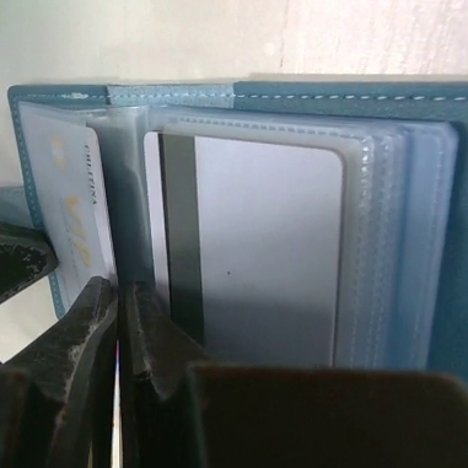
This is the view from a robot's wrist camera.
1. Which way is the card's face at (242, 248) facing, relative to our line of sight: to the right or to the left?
left
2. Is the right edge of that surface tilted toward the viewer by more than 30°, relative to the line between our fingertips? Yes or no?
yes
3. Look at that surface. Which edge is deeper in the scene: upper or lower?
lower
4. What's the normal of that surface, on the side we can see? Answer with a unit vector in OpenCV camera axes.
[-0.62, 0.32, -0.72]
